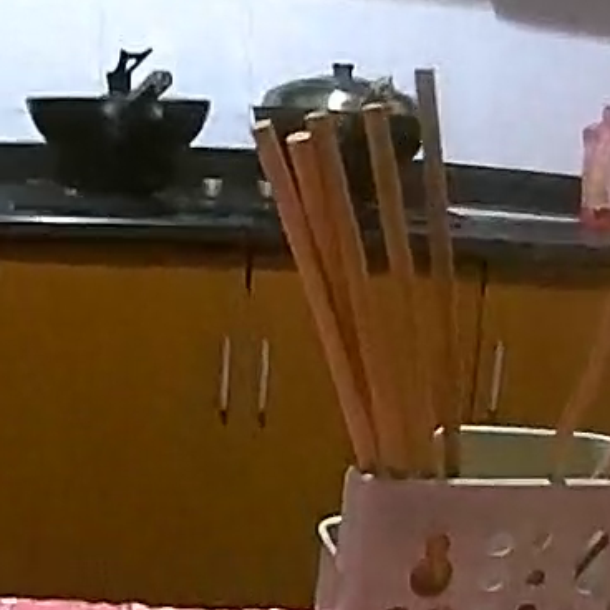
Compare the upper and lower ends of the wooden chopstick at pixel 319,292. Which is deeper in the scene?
lower
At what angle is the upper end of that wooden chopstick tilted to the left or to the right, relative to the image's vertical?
left by 18°
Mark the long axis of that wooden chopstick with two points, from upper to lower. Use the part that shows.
260,118 and 371,469
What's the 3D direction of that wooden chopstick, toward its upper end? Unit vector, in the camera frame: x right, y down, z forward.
x=-0.28, y=-0.89, z=-0.37
